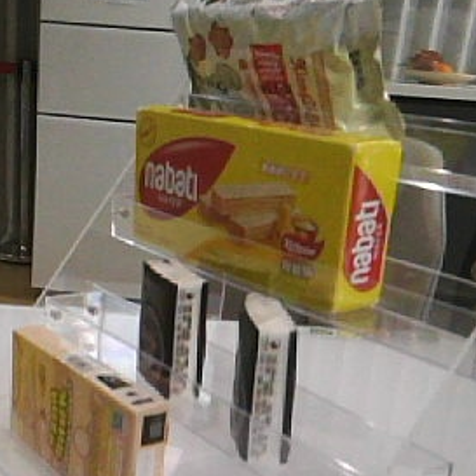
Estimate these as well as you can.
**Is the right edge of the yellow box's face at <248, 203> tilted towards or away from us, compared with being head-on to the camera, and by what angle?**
Towards by 48 degrees.

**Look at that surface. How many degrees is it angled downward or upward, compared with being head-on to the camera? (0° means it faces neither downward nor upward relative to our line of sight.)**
Down by 6 degrees.

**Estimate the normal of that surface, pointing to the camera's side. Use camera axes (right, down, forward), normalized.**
(-0.75, 0.09, -0.66)

